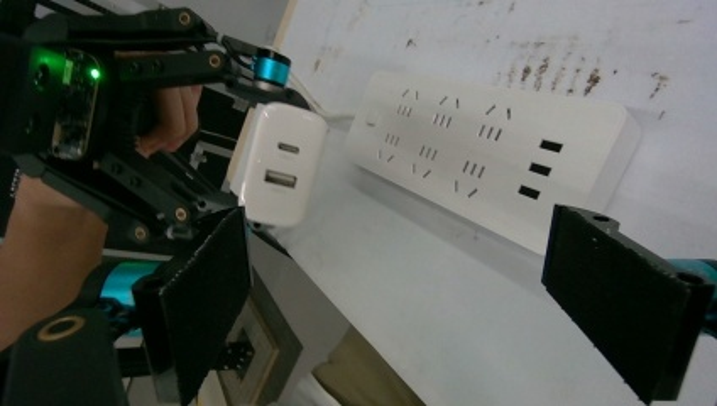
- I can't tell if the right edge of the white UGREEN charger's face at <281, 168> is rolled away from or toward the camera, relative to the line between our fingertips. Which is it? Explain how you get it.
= Normal (right, down, forward): [0.16, 0.21, -0.96]
Line between the fingertips: [1.00, 0.01, 0.01]
Result: Away
